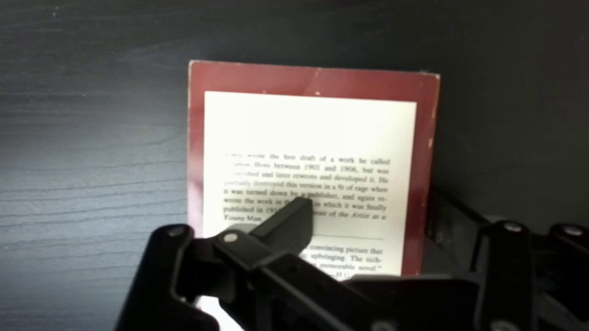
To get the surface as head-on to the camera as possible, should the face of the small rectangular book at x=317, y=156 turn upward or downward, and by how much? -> turn it up by 6°
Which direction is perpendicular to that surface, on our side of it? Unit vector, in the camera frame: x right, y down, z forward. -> (-0.02, 0.13, -0.99)
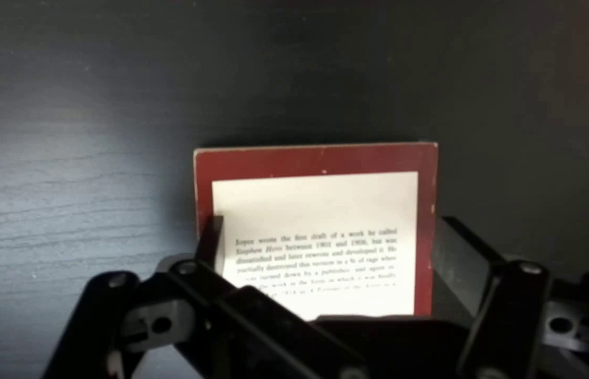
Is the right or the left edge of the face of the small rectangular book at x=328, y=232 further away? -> right
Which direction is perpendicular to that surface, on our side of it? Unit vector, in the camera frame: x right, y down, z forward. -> (0.23, 0.13, -0.96)
